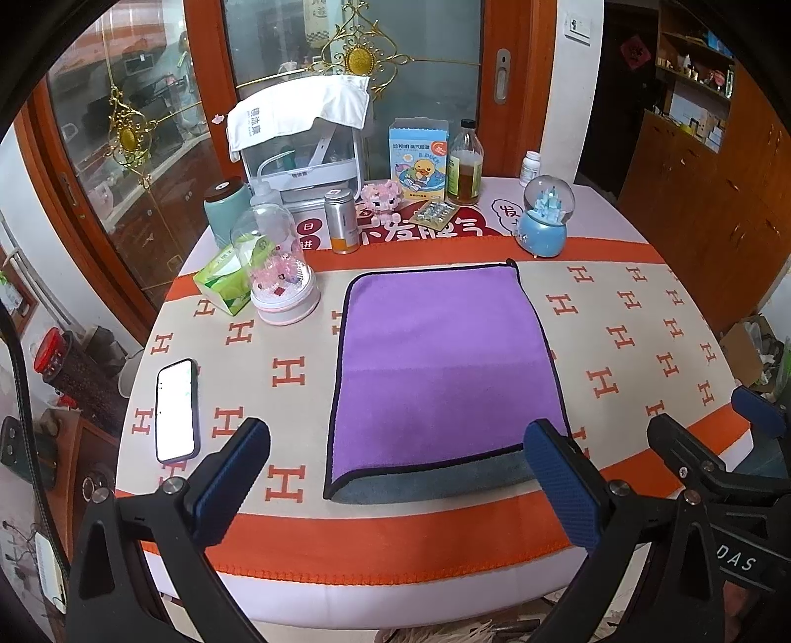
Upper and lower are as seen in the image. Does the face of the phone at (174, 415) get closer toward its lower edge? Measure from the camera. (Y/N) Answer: Y
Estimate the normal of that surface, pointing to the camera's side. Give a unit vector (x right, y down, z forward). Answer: [-0.02, -0.62, -0.78]
